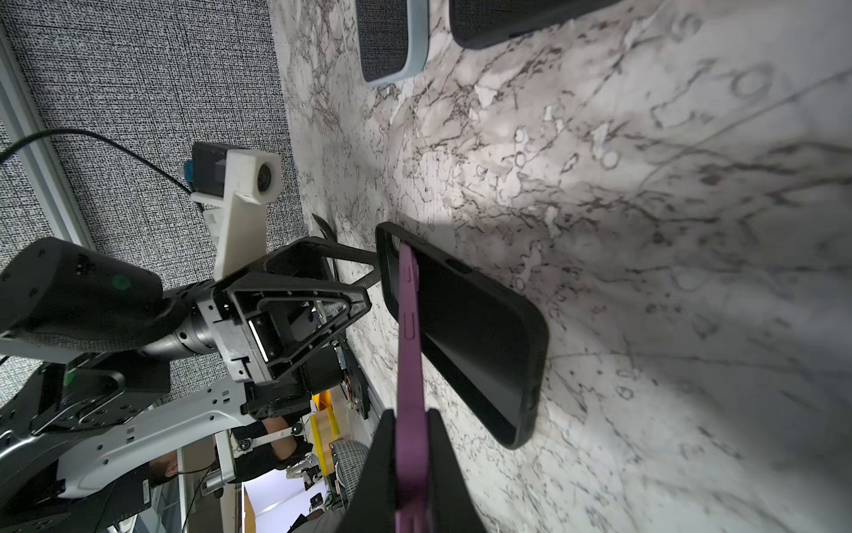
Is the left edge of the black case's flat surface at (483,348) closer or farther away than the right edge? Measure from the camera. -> farther away
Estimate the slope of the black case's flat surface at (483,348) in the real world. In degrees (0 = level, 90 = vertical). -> 4 degrees
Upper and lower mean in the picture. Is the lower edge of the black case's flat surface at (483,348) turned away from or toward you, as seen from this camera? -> away
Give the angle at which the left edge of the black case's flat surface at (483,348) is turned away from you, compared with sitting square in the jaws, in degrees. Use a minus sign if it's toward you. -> 60
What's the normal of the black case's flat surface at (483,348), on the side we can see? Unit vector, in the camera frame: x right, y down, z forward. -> (-0.84, 0.29, -0.46)
